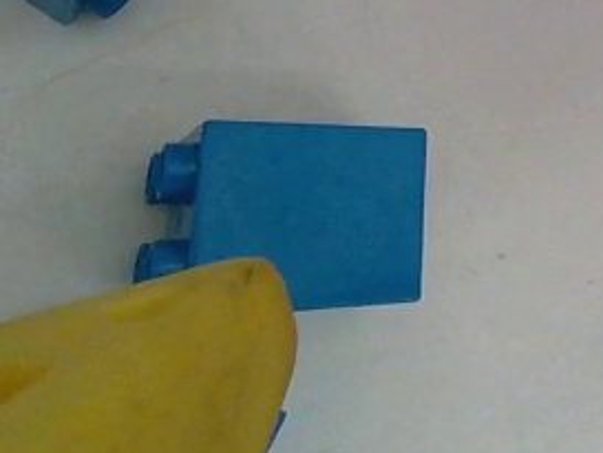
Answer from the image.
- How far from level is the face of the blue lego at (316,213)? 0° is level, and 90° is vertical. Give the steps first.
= Normal (right, down, forward): (0.23, -0.01, -0.97)
Up: (0.23, -0.03, -0.97)
Result: 1°
